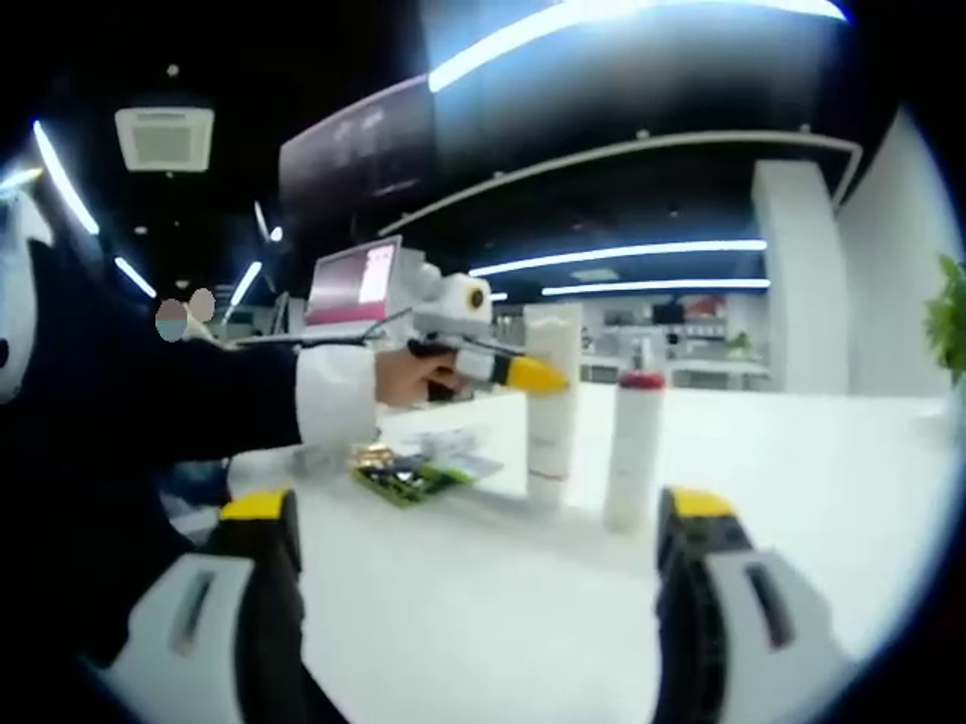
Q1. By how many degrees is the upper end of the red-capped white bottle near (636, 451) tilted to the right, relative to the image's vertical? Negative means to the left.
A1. 6

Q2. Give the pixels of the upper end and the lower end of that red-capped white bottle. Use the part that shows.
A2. (640, 370) and (624, 531)

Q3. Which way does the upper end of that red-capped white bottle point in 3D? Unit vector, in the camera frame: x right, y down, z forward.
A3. x=-0.02, y=-1.00, z=-0.05

